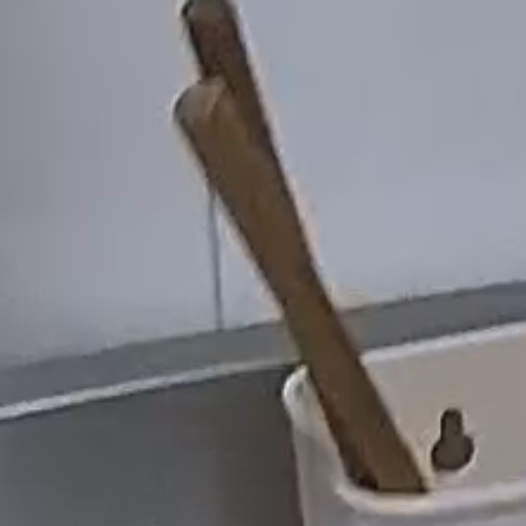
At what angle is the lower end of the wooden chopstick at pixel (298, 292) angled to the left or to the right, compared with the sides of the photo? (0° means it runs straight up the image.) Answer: 25° right.
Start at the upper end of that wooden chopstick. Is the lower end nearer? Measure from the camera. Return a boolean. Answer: False
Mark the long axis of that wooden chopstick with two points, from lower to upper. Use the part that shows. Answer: (401, 505) and (201, 78)
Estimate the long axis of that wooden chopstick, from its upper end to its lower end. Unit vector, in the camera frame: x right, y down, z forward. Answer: [0.33, 0.66, 0.67]
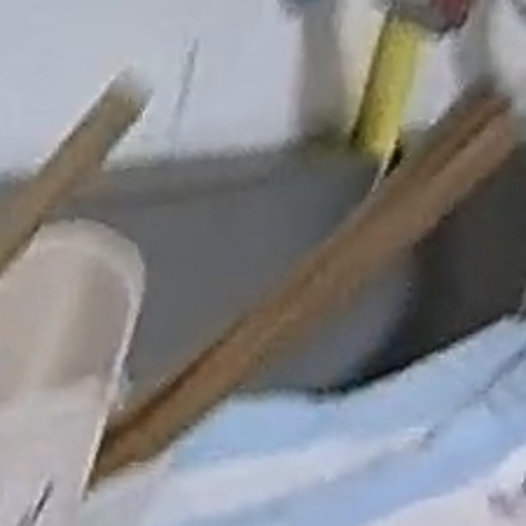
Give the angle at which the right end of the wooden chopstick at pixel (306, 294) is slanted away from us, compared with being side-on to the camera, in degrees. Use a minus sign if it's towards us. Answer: -5
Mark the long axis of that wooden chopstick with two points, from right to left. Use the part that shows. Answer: (512, 106) and (89, 470)
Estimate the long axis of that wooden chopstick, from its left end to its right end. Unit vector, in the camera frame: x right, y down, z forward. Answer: [0.77, -0.63, -0.10]
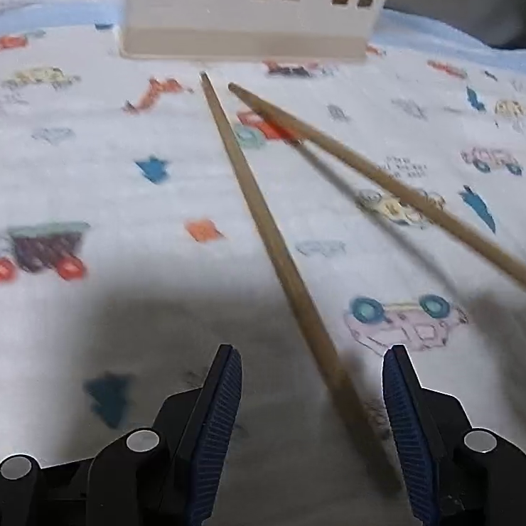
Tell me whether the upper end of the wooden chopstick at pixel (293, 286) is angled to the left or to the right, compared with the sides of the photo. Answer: Left.
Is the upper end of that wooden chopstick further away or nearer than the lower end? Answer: Further away.
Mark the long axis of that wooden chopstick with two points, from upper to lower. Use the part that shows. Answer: (200, 74) and (391, 494)
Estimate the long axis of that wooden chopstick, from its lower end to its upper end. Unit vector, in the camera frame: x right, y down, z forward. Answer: [-0.32, -0.78, 0.54]
